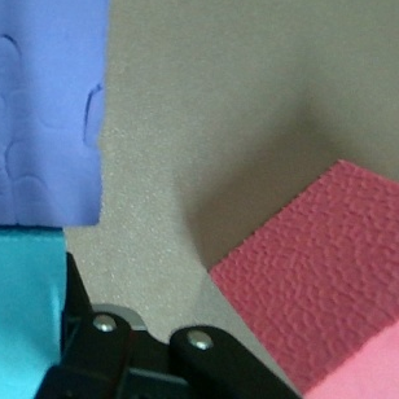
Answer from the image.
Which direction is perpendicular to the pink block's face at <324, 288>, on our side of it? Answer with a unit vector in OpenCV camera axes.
[-0.60, -0.66, -0.44]
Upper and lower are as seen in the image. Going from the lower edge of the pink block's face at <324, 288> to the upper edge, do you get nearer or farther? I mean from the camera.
Farther.
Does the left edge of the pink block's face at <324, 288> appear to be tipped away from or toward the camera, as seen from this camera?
Away.
